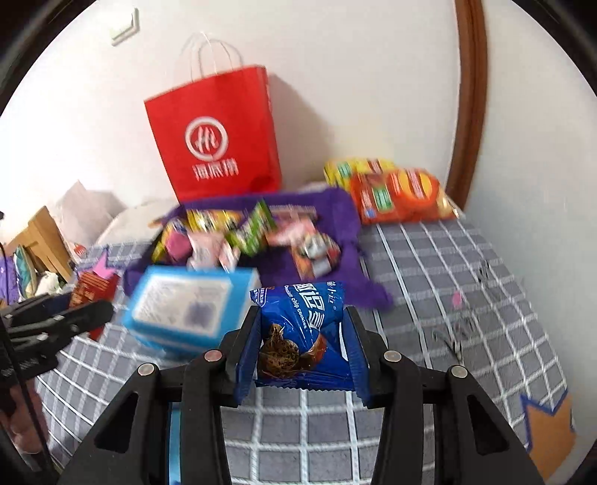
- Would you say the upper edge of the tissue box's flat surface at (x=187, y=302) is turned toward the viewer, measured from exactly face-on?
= no
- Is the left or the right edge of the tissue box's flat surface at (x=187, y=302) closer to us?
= right
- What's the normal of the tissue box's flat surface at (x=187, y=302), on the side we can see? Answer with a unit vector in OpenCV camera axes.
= x=-0.10, y=-0.73, z=-0.68
